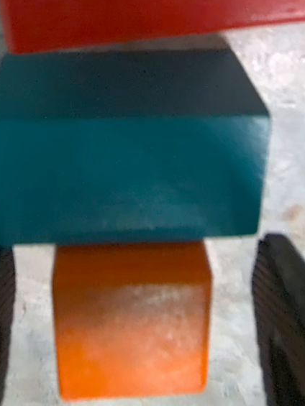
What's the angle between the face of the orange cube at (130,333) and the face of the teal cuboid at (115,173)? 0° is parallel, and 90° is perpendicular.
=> 3 degrees
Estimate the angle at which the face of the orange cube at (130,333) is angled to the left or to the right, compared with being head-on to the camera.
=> right by 5 degrees
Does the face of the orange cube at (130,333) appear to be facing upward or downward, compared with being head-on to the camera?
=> down
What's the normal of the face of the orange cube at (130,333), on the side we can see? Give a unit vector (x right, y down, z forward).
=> [0.09, 0.65, -0.75]
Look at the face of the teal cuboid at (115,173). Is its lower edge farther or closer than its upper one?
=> farther
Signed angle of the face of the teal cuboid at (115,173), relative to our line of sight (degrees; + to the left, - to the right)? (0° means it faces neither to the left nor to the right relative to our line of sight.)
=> -1
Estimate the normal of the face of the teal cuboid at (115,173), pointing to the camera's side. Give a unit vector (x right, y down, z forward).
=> [0.08, 0.61, -0.79]
